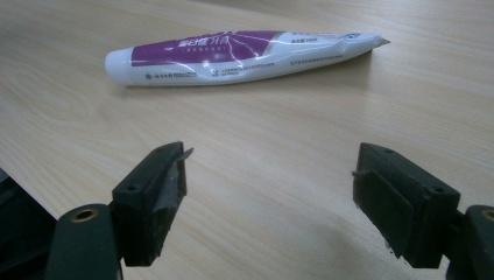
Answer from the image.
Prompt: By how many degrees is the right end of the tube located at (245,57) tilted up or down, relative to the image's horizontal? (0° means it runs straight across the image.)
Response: Up by 6°.

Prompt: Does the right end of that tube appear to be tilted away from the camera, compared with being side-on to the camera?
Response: Nope.

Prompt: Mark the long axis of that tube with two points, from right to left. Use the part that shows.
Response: (389,42) and (106,72)

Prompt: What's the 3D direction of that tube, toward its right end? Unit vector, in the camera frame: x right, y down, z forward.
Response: [0.97, -0.03, -0.22]

